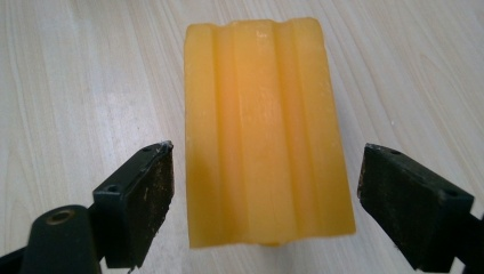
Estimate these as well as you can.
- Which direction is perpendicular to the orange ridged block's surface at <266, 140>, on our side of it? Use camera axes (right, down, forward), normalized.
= x=-0.05, y=-0.23, z=-0.97
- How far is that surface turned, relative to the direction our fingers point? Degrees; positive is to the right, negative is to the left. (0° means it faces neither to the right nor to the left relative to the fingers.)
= -4
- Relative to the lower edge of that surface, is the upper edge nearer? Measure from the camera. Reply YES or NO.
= NO
